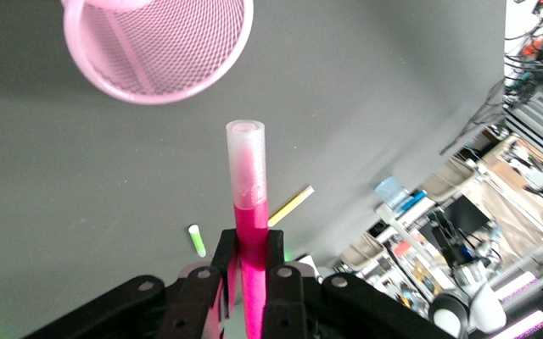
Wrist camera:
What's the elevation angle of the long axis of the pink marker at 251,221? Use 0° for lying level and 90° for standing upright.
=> 30°
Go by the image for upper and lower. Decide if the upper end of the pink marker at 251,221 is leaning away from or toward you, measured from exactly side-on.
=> toward me
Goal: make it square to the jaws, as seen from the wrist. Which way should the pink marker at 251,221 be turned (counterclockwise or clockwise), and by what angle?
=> 0°
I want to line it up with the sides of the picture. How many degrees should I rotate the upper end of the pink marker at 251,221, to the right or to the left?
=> turn it to the right by 3°
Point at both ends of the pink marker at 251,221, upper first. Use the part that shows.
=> 246,120 and 256,338
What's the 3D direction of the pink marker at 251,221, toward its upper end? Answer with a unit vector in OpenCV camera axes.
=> (-0.02, -0.91, -0.41)
